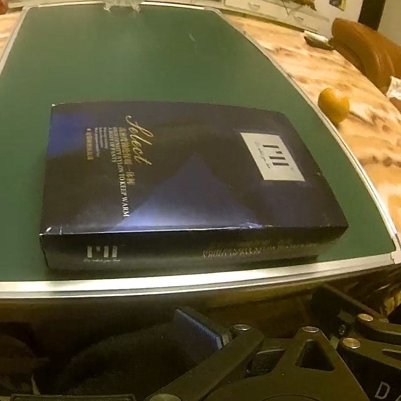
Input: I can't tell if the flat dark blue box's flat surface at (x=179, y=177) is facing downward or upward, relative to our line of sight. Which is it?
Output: upward
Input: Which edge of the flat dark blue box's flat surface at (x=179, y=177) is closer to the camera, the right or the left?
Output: the left edge
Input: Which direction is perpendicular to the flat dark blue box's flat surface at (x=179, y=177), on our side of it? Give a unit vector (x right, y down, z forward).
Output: [0.26, -0.64, -0.72]
